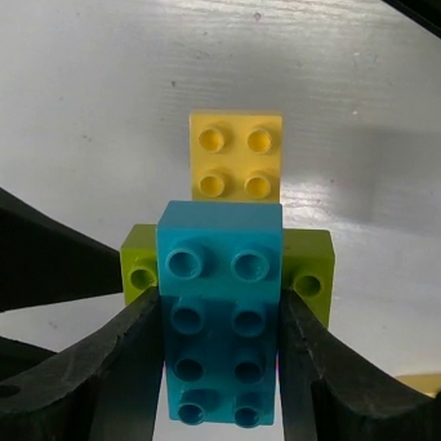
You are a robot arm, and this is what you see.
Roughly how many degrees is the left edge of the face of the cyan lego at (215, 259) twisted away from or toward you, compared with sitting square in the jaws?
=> 2 degrees away.
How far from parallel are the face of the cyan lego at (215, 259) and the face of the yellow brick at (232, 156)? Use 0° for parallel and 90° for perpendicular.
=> 3 degrees.
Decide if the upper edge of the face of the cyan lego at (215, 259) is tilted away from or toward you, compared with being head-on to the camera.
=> Toward.
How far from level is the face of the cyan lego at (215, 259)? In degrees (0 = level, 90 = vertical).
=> 21 degrees.
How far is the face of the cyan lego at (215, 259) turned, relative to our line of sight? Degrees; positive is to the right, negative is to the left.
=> -5
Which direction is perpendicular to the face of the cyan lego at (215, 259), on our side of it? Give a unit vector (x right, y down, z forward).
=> x=-0.08, y=0.32, z=-0.95
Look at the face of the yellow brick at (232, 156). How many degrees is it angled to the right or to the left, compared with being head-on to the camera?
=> 3 degrees left.
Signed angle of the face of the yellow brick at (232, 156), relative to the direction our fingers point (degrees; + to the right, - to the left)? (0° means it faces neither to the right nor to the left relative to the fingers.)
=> -1
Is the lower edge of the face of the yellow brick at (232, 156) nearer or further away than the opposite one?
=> Further away.
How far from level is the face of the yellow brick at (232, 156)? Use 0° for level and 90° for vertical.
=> 22 degrees.
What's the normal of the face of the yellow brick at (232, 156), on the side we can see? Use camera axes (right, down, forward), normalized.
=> x=-0.07, y=0.37, z=-0.93
